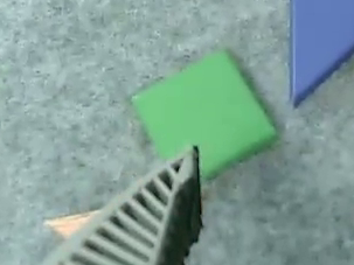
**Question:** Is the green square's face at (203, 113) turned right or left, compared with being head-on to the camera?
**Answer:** left

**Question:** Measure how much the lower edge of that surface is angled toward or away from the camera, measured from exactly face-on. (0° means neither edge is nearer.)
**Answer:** 20 deg toward

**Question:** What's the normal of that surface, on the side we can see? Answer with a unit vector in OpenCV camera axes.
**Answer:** x=-0.20, y=-0.30, z=-0.93

